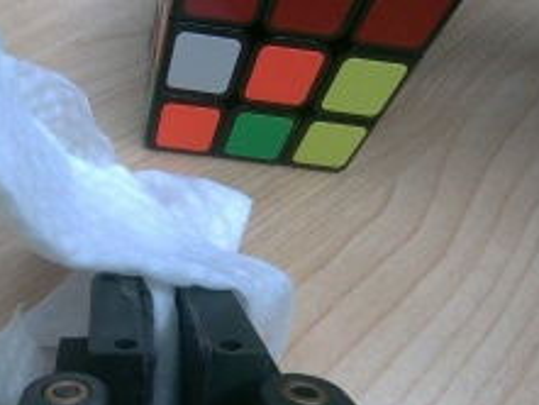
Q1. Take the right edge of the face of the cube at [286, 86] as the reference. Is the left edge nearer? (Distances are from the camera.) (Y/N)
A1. Y

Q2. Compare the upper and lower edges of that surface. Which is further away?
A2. Lower

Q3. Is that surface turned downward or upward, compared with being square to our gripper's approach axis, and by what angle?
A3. 41 degrees down

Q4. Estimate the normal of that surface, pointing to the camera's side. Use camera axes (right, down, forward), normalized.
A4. [0.09, 0.75, -0.66]

